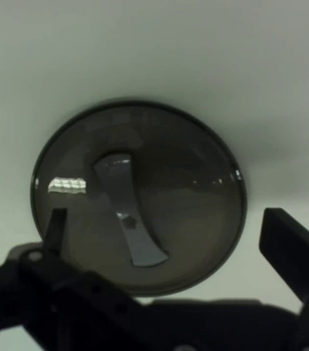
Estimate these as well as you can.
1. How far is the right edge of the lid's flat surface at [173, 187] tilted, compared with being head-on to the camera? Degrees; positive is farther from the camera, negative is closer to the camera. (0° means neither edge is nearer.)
2
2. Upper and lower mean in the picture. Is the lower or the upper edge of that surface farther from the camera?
lower
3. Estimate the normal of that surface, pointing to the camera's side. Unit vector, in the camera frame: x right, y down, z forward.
(-0.01, 0.34, -0.94)
